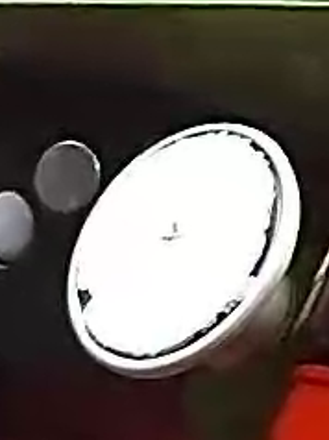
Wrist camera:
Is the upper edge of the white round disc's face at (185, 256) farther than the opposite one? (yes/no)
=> yes
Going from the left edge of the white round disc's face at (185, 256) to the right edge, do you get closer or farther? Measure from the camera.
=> closer
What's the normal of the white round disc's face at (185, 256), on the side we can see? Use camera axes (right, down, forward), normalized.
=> [-0.53, -0.54, -0.65]
